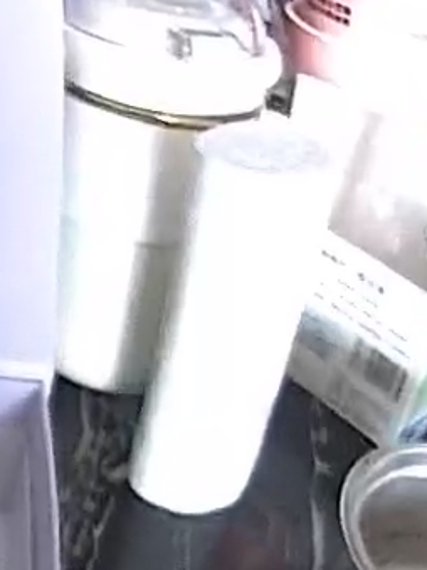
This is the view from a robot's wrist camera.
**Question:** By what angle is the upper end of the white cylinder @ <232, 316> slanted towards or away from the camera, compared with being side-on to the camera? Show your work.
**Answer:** Ends: upper <273, 115>; lower <180, 514>
Axis, lower to upper (right, down, forward): (0.20, -0.86, -0.47)
Result: 30° towards.

